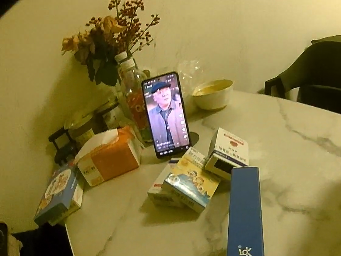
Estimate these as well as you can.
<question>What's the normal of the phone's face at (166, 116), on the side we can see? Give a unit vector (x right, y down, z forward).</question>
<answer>(-0.25, 0.08, -0.97)</answer>
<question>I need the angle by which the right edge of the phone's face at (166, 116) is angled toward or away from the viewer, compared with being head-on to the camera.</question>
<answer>toward by 15 degrees</answer>
